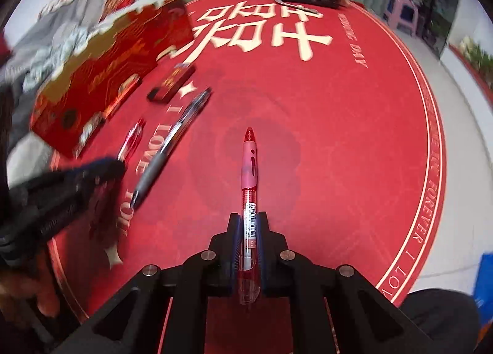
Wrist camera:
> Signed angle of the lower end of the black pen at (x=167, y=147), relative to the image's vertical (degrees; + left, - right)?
33
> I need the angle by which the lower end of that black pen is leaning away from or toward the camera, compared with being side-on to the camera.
Toward by 17 degrees
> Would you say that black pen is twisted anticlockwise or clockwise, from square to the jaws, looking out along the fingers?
Clockwise
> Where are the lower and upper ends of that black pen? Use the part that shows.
(x=131, y=209) and (x=210, y=88)
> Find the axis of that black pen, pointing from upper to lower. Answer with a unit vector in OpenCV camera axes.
[-0.41, 0.86, -0.32]
